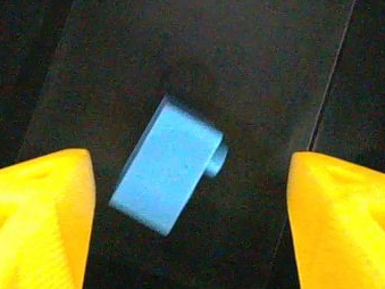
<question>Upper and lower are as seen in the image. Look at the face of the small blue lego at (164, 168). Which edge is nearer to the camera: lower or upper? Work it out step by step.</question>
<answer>Normal (right, down, forward): [0.07, 0.16, -0.98]
Result: The upper edge.</answer>
